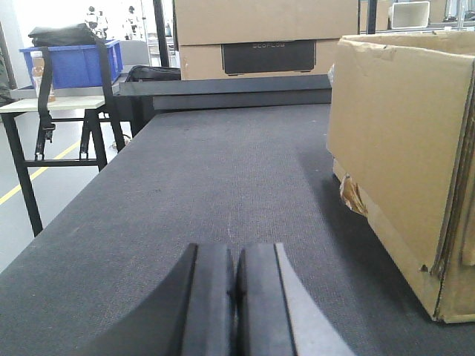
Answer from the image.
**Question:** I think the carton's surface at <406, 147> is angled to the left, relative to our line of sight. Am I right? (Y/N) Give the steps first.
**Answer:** Normal (right, down, forward): (-1.00, 0.05, -0.01)
Result: Y

